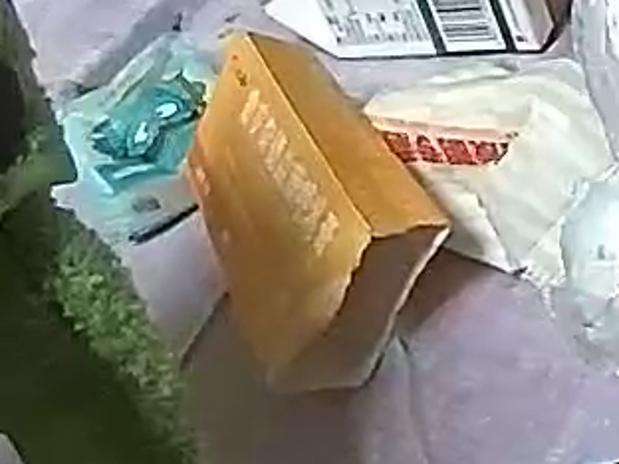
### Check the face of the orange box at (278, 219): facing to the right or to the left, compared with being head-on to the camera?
to the left

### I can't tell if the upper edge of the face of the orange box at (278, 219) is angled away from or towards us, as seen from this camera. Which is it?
away from us

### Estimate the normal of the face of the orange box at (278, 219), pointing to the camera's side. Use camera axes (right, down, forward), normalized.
x=-0.82, y=-0.25, z=-0.51

